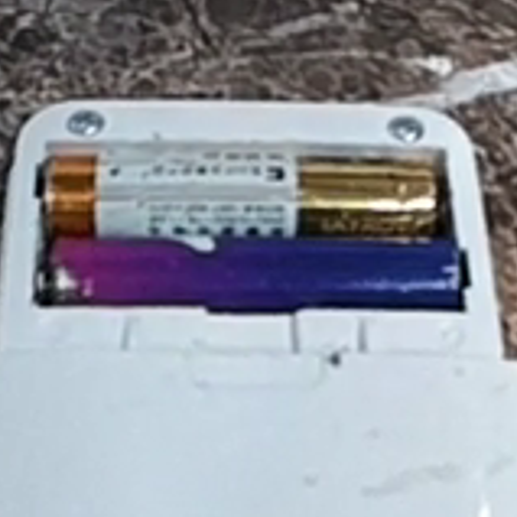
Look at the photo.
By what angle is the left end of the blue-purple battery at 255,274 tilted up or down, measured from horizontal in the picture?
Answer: 0 degrees
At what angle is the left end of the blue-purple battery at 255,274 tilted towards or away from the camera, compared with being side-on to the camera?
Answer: 4 degrees towards the camera
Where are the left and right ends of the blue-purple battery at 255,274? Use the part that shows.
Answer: 46,275 and 463,276
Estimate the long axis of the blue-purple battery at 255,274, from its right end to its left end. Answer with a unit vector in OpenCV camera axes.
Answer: [-1.00, 0.00, -0.06]
